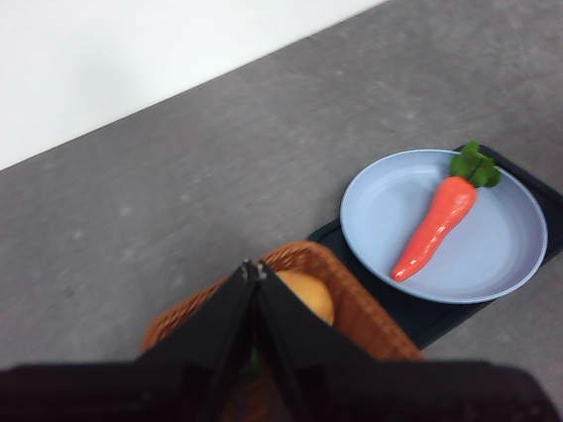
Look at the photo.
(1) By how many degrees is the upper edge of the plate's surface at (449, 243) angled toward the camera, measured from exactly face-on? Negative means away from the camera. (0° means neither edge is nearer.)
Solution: -35
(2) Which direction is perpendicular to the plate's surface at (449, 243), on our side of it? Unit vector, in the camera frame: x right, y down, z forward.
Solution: x=-0.10, y=-0.61, z=-0.78
